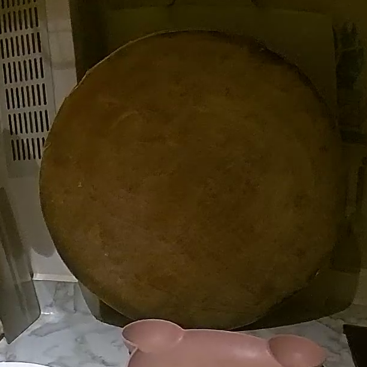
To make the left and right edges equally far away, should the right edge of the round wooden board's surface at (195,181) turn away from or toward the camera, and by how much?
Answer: Turn it toward the camera by 10 degrees.
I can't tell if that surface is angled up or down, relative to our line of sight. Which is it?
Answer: Down.
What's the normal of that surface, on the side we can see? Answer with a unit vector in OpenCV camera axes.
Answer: [0.14, 0.20, -0.97]
